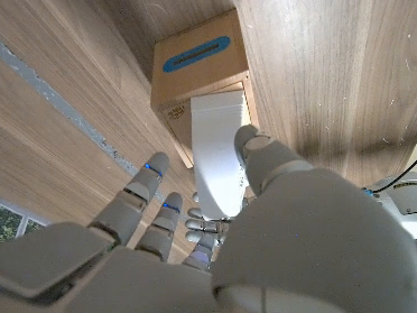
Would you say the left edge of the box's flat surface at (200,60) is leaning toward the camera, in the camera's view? no
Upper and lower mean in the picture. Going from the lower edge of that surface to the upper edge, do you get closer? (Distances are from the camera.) no
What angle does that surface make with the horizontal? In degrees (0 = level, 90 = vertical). 89°
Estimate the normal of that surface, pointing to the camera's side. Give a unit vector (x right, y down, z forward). x=-0.32, y=-0.60, z=-0.73
